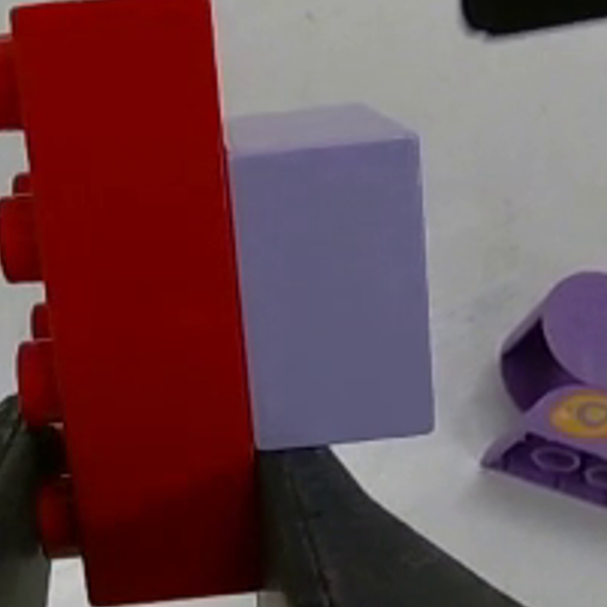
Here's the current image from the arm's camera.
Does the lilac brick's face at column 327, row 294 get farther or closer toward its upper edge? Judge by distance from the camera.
Closer.
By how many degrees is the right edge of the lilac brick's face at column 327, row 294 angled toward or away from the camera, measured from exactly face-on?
Away by 8°.
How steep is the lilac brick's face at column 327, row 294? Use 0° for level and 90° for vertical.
42°.
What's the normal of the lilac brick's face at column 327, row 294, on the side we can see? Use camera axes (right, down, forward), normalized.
(0.11, 0.25, -0.96)
